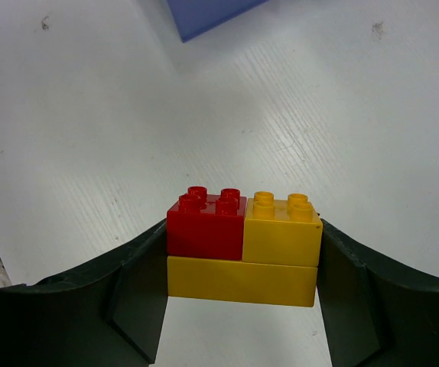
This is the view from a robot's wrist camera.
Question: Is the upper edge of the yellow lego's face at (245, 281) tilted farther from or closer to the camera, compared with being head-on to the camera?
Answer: closer

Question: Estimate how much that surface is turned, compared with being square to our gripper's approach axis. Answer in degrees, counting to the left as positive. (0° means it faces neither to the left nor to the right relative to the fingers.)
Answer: 3

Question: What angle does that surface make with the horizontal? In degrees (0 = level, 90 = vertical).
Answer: 25 degrees

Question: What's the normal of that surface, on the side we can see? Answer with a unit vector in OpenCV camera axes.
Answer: x=-0.13, y=0.26, z=-0.96

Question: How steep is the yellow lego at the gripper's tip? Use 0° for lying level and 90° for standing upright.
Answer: 2 degrees

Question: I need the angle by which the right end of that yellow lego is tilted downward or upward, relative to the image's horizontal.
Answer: 6 degrees down

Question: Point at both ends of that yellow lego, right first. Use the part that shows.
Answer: (316, 290) and (165, 275)

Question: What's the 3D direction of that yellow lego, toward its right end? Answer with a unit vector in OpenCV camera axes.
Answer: x=0.99, y=0.10, z=-0.10

